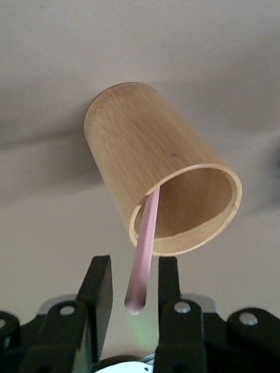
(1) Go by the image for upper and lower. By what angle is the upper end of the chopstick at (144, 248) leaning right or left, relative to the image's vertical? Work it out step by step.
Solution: Ends: upper (154, 188); lower (133, 313)
Result: 10 degrees right
